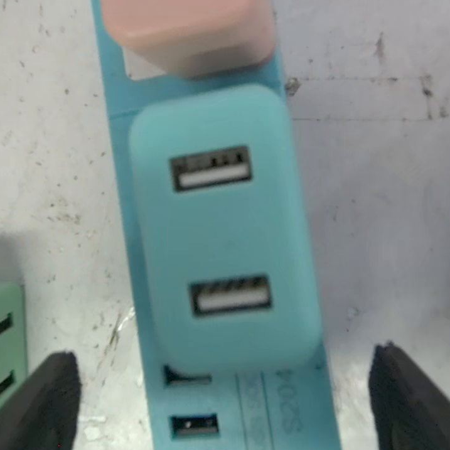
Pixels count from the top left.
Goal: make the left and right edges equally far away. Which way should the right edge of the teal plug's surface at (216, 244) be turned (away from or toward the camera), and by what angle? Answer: Turn it 10 degrees away from the camera.
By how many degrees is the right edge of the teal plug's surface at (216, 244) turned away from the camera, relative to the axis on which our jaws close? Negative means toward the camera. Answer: -10
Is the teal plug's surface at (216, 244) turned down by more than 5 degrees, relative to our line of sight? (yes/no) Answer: Yes.
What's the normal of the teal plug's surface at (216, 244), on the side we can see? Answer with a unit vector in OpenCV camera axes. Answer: [-0.15, 0.19, -0.97]
